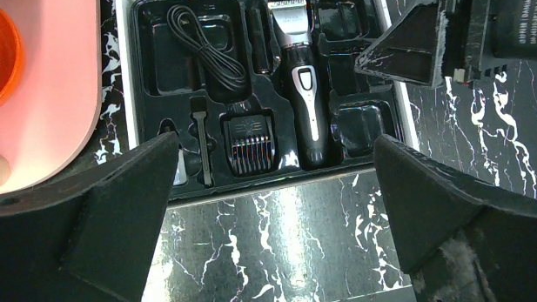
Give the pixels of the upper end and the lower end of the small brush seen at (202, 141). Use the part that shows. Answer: (197, 97) and (208, 186)
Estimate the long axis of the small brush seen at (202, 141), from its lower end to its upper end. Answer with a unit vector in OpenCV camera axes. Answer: [-0.16, -0.99, 0.00]
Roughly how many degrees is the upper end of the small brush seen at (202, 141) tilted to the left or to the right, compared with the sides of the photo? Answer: 7 deg left
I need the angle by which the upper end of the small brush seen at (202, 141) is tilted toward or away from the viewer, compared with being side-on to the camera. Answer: 3 deg away
